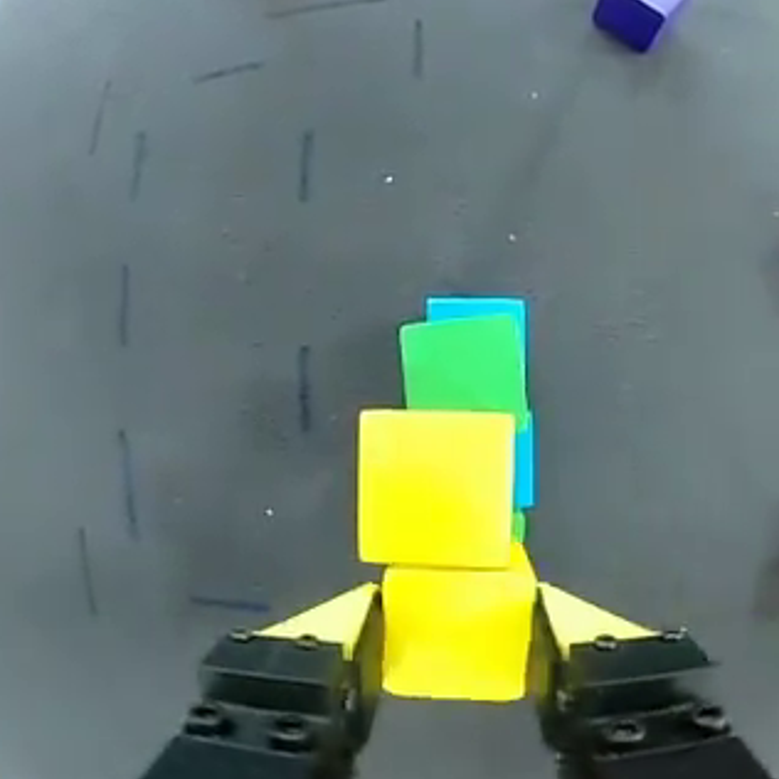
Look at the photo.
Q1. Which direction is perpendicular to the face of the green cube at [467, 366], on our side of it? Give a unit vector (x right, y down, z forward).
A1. [-0.14, -0.05, -0.99]

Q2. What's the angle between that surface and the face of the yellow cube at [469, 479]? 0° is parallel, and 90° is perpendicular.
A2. 10 degrees

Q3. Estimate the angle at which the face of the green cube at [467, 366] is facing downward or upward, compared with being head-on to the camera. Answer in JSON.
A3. {"direction": "up", "degrees": 5}

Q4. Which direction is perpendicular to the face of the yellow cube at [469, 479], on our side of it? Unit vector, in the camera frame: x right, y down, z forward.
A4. [-0.30, -0.01, -0.95]

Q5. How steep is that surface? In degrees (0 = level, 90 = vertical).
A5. 10 degrees

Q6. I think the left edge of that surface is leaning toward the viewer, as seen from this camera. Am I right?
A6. no

